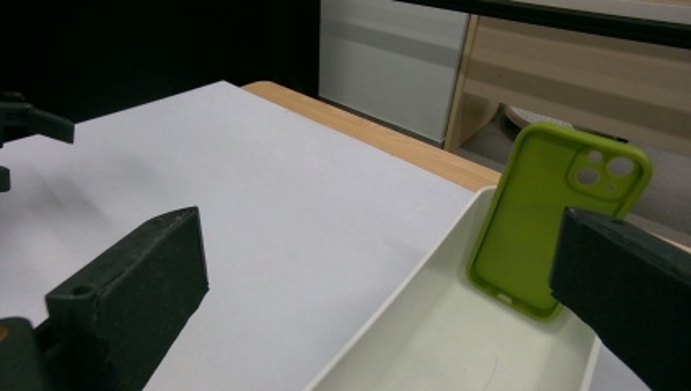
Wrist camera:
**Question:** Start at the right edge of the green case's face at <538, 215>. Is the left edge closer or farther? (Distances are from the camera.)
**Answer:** farther

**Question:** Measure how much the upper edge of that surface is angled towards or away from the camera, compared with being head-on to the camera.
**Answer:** towards by 28 deg

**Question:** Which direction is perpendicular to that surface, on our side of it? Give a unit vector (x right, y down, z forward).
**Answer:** [-0.60, 0.42, -0.69]

